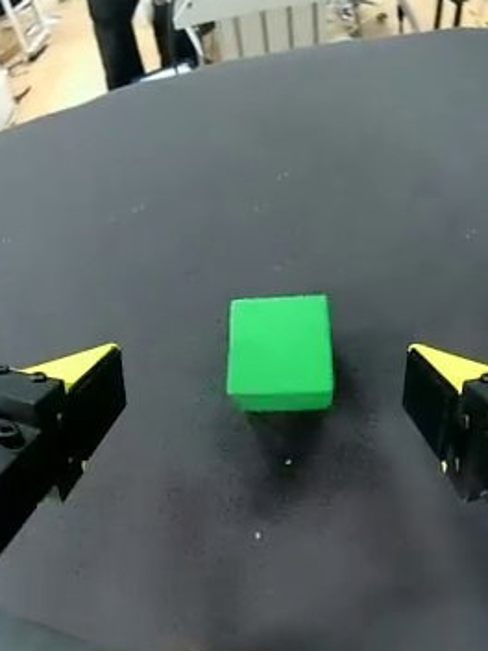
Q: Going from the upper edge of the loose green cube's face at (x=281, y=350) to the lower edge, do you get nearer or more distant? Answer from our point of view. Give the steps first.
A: Normal (right, down, forward): x=-0.17, y=-0.37, z=-0.91
Result: nearer
